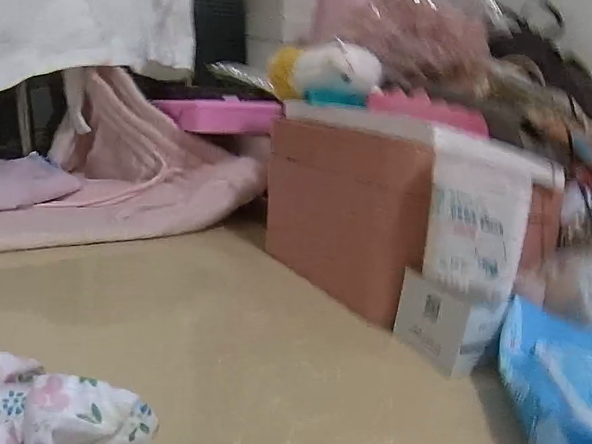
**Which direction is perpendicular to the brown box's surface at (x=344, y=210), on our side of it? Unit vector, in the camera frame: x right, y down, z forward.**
x=-0.83, y=0.00, z=-0.55

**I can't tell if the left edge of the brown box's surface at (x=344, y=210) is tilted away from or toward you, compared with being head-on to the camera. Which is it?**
Away

